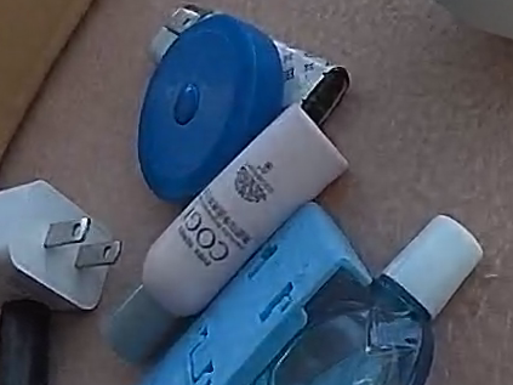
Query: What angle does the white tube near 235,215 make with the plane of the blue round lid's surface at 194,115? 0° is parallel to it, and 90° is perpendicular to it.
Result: 18°
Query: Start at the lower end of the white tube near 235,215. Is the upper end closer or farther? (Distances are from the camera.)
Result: closer
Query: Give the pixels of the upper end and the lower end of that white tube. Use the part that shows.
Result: 320,128 and 154,306
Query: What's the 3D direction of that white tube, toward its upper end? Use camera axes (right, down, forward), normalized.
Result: x=0.71, y=-0.70, z=-0.10
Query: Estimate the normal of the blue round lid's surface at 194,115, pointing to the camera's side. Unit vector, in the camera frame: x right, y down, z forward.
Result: x=-0.69, y=-0.16, z=-0.70
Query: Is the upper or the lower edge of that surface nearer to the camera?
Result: lower
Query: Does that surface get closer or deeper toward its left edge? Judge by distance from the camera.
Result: deeper
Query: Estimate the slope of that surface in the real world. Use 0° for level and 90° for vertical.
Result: 22°
